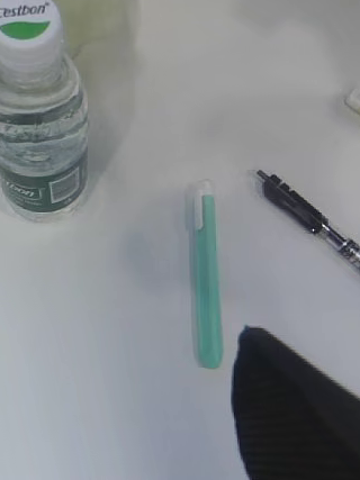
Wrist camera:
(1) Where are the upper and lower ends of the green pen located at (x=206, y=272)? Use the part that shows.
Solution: (x=202, y=180) and (x=210, y=368)
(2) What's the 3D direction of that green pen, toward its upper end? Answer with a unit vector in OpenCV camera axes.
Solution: (-0.02, -0.95, 0.32)
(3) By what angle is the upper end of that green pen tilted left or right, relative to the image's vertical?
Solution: 3° left
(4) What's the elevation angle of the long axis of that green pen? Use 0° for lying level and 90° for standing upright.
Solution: 2°
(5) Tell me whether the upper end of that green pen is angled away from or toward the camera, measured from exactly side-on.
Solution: away from the camera
